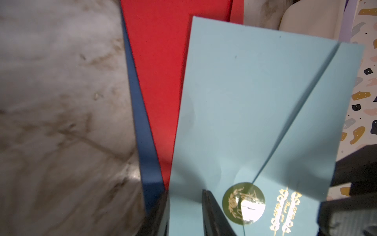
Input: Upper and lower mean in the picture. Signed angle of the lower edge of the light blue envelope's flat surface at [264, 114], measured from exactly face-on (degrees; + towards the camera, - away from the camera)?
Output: -6
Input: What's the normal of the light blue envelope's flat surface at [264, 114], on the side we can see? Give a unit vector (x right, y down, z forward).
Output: x=-0.05, y=0.10, z=-0.99
